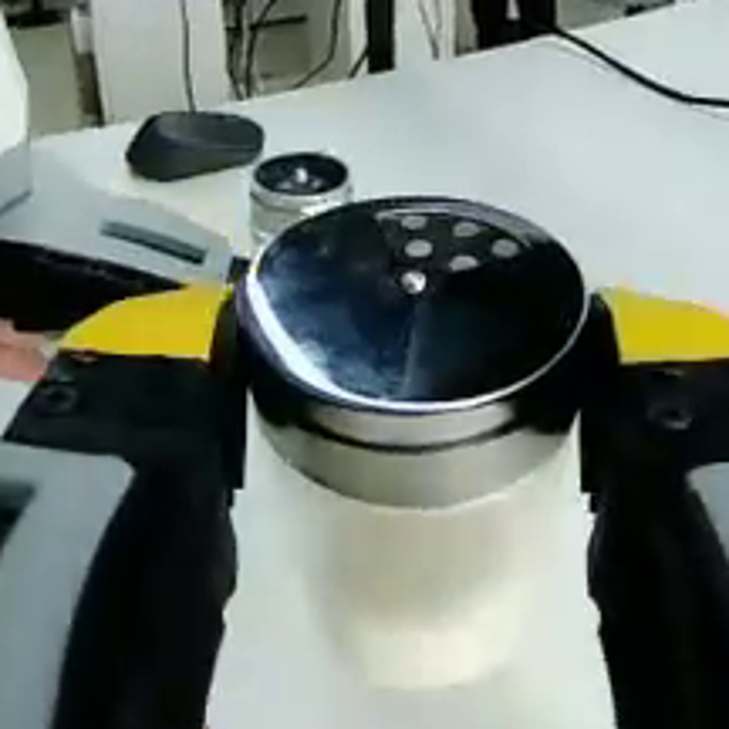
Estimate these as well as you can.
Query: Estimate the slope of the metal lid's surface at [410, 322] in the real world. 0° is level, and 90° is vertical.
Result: 6 degrees
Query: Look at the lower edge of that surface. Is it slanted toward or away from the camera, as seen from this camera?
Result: toward
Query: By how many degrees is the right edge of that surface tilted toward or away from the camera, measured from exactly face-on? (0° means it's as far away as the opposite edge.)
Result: 1 degree toward
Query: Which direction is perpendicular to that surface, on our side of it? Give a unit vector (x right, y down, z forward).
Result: x=-0.05, y=-0.64, z=-0.77
